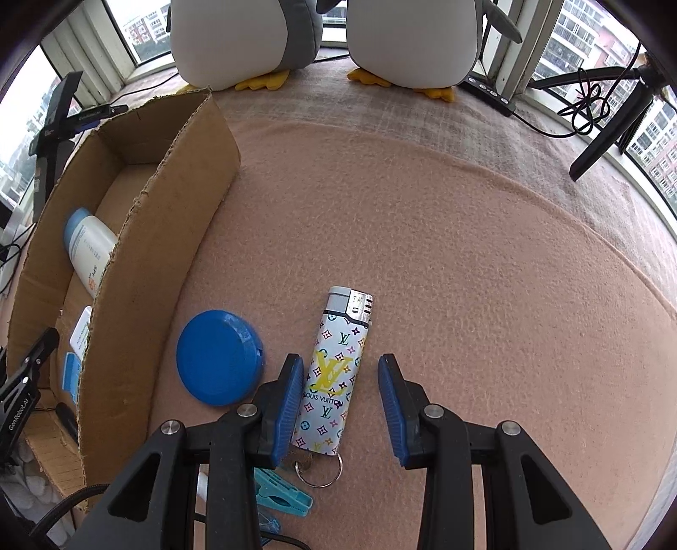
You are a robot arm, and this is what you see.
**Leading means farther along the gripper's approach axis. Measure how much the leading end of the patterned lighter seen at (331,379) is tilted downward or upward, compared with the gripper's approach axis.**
63° up

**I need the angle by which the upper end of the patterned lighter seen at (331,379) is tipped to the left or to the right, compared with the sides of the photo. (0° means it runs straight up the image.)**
14° right

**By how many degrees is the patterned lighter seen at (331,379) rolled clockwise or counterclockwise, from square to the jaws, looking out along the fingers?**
16° CW

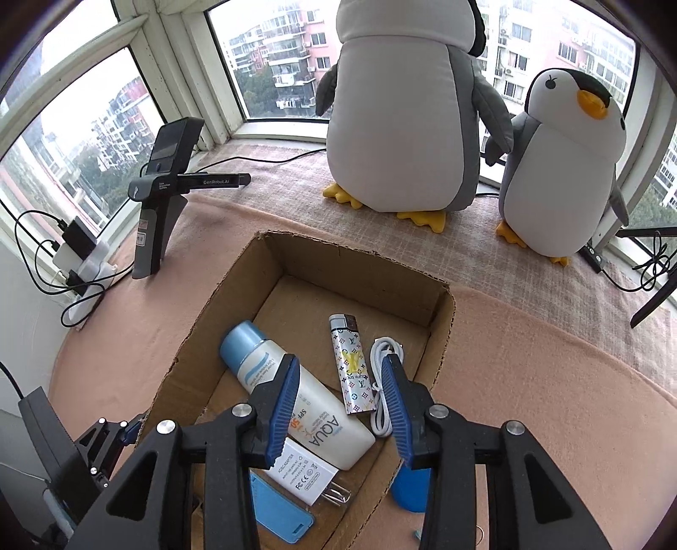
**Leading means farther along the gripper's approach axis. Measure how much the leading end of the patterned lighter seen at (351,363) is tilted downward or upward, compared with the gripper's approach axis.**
40° up

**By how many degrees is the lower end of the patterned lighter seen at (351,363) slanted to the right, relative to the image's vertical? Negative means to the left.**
12

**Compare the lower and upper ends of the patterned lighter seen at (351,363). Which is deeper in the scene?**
upper

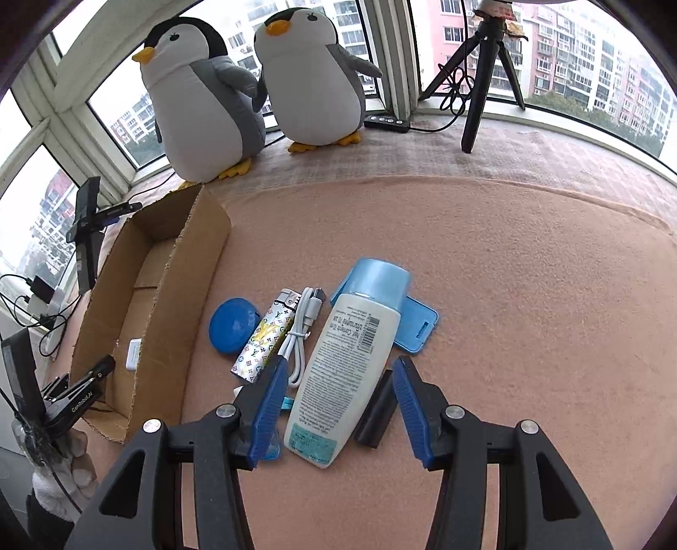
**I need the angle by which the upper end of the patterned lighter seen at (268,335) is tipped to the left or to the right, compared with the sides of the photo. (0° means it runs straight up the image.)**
31° right

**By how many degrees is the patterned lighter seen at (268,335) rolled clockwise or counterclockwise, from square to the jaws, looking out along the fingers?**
34° CW

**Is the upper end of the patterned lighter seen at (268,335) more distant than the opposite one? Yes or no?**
yes

